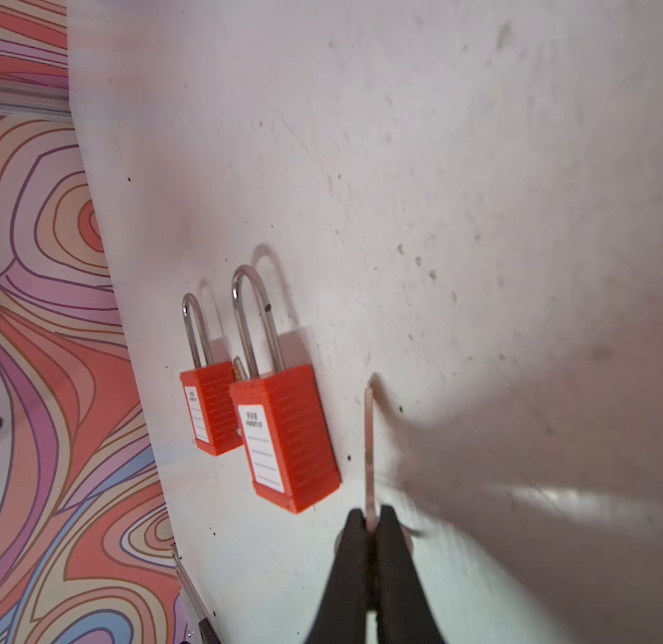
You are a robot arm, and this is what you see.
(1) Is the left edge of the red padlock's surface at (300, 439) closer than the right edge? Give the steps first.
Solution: Normal (right, down, forward): (0.47, -0.15, -0.87)
Result: Yes
